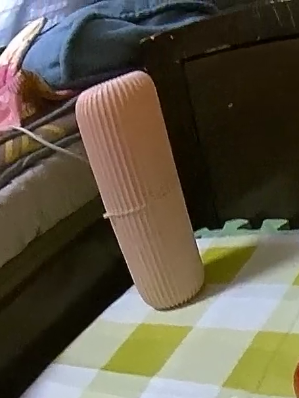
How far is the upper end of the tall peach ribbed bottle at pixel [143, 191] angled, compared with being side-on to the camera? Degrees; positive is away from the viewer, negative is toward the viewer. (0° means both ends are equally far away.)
-17
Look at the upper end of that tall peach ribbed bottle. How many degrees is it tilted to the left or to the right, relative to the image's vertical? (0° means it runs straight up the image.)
14 degrees to the left
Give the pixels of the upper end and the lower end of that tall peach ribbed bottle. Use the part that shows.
[118, 77] and [176, 306]
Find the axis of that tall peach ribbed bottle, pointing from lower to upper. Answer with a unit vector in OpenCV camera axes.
x=-0.27, y=-0.92, z=-0.29
